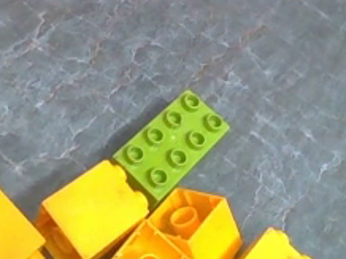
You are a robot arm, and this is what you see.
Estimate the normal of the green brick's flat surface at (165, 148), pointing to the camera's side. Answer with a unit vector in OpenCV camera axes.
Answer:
(0.30, -0.48, -0.82)
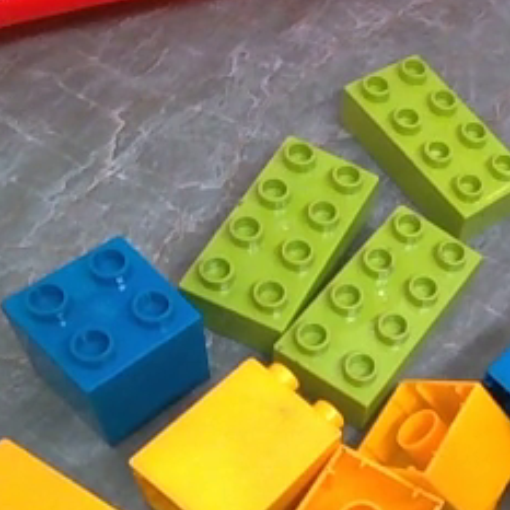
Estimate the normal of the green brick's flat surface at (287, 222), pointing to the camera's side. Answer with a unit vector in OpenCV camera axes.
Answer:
(0.00, -0.52, -0.85)
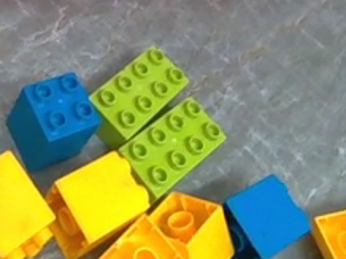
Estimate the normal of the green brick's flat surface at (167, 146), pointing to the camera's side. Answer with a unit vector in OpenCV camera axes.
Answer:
(0.40, -0.46, -0.79)
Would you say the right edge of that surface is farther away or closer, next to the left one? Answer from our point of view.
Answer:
farther away
